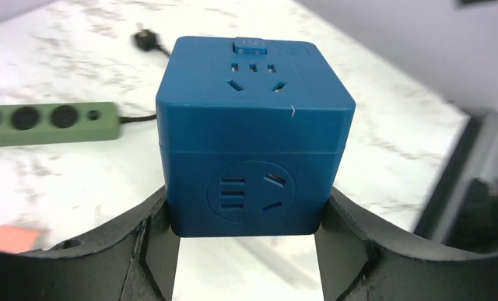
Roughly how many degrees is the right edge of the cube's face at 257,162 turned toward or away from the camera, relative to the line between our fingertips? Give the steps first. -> Normal (right, down, forward): [0.08, 0.59, -0.80]
Line between the fingertips: [1.00, -0.01, -0.02]
Result: 5 degrees away
